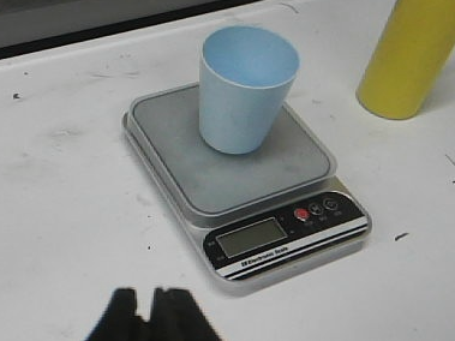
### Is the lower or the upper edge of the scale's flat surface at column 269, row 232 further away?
The upper edge.

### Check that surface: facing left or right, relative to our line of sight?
Right.

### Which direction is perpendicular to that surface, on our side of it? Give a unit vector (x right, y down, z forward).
(0.23, -0.60, -0.77)

